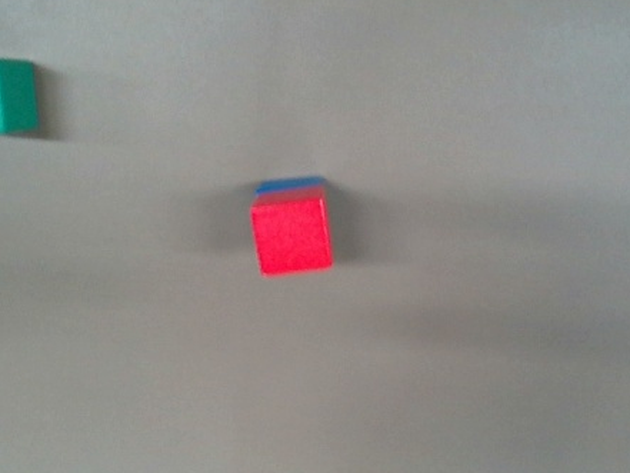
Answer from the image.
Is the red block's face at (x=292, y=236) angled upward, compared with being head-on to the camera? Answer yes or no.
No.
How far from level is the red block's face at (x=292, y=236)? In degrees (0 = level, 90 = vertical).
1°.
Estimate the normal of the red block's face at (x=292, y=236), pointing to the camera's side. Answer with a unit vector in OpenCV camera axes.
[-0.01, 0.25, -0.97]
